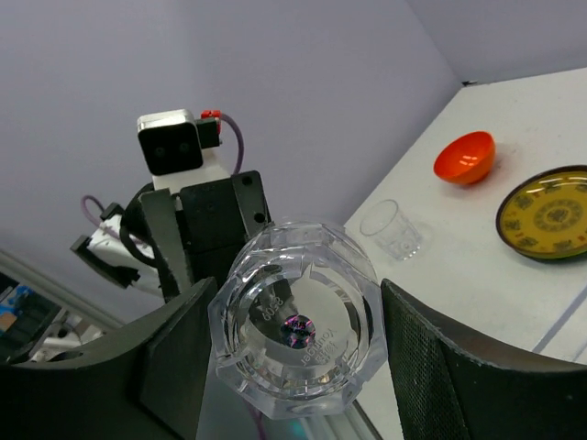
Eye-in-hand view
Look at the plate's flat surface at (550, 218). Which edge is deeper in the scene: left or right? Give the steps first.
Normal (right, down, forward): [-0.67, -0.61, -0.42]
Result: left

